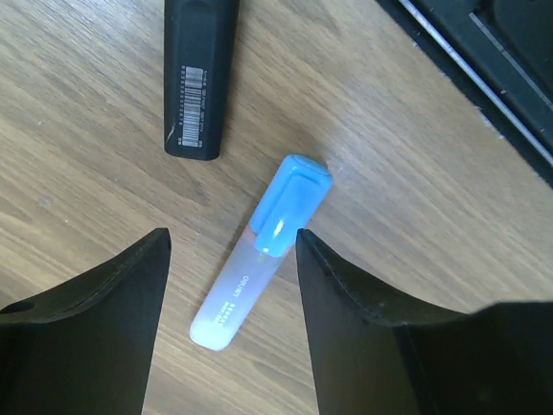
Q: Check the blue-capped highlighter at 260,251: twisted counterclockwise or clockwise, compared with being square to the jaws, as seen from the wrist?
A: CW.
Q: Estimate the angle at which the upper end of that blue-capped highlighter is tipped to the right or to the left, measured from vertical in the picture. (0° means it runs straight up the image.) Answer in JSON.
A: {"direction": "right", "degrees": 31}
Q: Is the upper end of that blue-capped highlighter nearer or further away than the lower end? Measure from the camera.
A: Nearer.
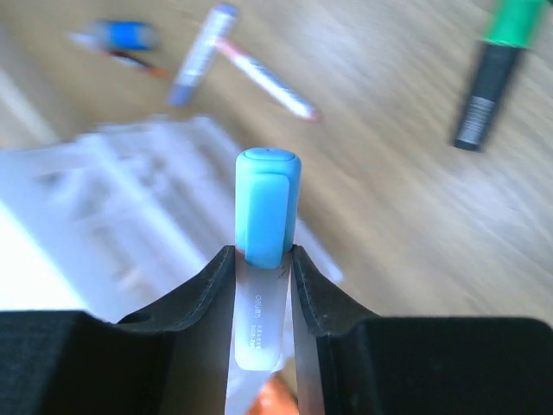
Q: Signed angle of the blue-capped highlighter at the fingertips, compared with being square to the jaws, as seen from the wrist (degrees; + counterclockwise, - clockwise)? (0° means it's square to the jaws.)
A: -4
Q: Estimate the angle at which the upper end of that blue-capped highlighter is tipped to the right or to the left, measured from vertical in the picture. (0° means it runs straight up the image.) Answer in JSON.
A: {"direction": "right", "degrees": 3}
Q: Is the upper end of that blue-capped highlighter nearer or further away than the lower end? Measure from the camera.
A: Nearer.
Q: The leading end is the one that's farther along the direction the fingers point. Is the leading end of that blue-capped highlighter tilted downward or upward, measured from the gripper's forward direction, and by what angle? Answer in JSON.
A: {"direction": "up", "degrees": 65}
